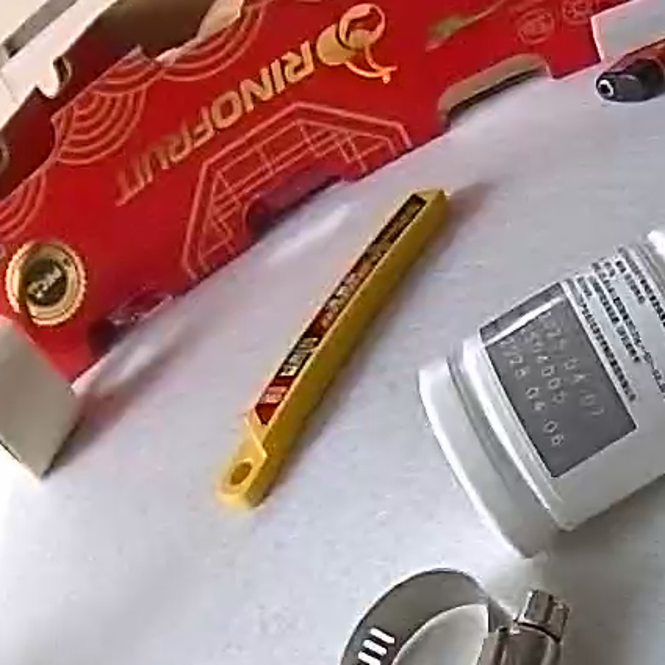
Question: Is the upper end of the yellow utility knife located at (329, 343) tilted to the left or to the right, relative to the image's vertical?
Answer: Right

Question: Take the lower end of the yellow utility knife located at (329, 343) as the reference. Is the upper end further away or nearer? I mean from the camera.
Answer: Further away

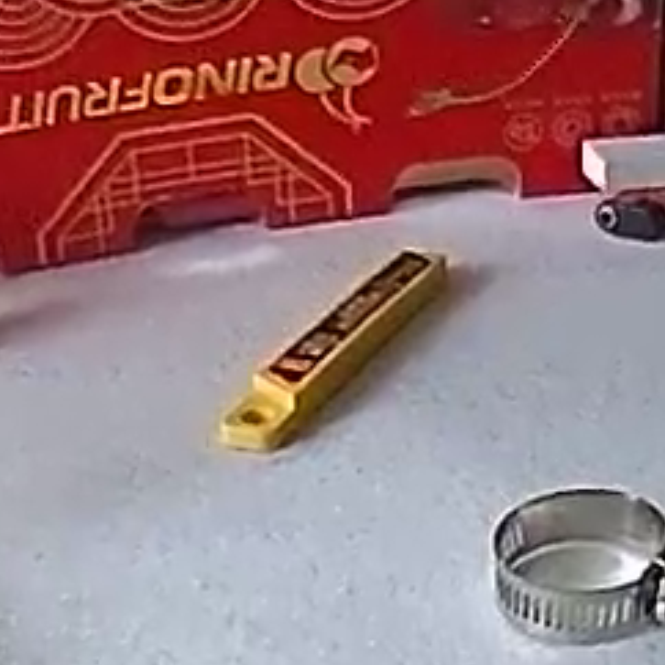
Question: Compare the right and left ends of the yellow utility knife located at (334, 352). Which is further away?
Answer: Right

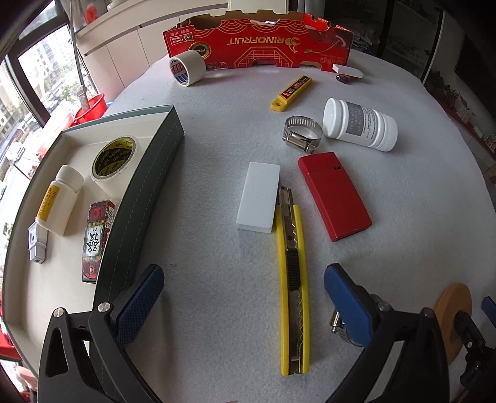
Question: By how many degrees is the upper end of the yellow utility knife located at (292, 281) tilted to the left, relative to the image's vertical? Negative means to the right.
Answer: 3

